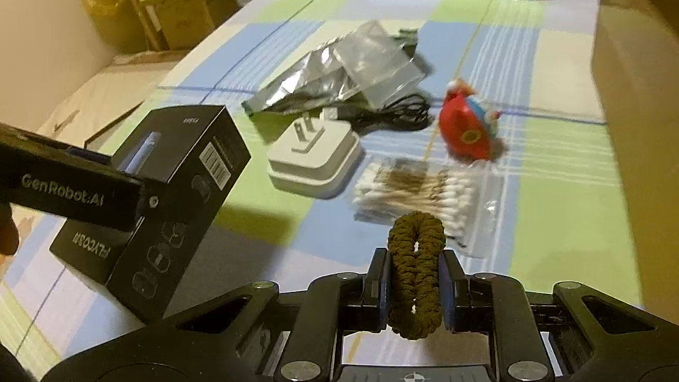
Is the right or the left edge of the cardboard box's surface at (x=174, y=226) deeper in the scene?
Right
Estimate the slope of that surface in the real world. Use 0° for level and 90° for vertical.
85 degrees
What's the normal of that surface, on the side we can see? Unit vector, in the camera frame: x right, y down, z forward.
(0.91, -0.01, -0.42)
